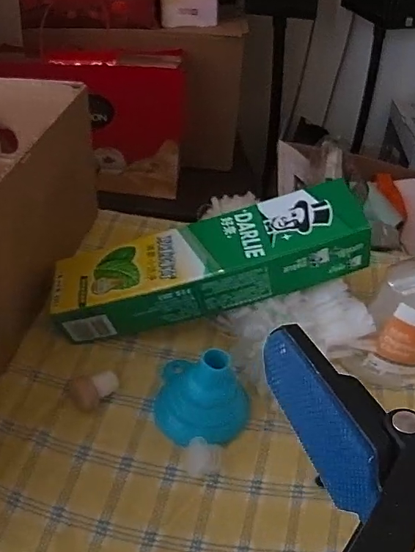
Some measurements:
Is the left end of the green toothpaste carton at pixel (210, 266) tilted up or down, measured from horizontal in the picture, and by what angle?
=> 15° down.
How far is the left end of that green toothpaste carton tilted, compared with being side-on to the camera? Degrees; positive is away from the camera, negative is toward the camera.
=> 3
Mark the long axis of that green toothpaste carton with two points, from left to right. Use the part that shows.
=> (48, 304) and (368, 219)
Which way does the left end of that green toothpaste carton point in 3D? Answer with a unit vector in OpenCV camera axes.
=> [-0.97, 0.24, 0.06]
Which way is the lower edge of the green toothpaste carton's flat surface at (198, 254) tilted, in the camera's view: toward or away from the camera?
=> Toward the camera.
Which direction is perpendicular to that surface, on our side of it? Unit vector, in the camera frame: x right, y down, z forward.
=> [-0.22, -0.62, -0.76]
